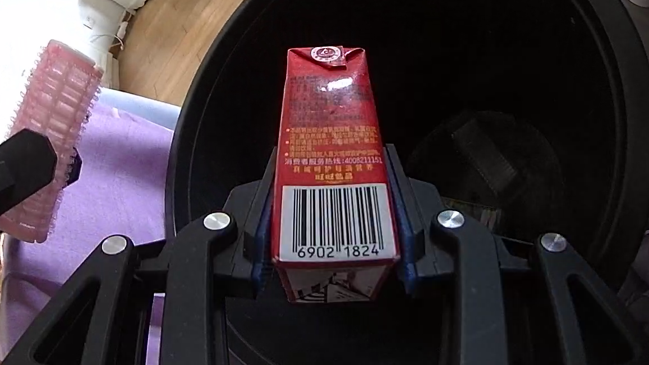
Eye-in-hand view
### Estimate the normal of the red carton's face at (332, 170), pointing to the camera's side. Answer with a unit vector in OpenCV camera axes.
(-0.08, -0.48, -0.88)

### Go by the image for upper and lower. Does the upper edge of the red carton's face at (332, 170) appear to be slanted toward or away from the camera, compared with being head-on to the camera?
away

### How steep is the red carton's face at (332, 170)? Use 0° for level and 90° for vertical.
36°

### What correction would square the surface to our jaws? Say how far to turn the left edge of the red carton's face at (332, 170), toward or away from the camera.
turn it toward the camera by 3°

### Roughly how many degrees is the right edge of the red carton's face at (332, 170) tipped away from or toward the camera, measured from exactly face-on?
toward by 4°

